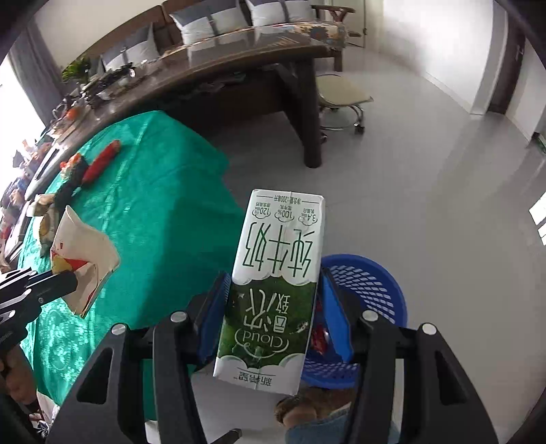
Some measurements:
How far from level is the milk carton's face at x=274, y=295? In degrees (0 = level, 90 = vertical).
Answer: 4°.
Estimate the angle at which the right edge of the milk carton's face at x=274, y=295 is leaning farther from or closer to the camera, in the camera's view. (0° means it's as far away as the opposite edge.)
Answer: Closer by 5°.
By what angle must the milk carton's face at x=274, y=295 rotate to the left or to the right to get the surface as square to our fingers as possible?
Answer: Turn it right by 8°.
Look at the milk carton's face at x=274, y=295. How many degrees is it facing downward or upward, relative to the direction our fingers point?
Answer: Up by 38°.
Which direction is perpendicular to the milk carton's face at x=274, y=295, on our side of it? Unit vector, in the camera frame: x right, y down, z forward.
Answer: x=-0.10, y=-0.42, z=-0.90
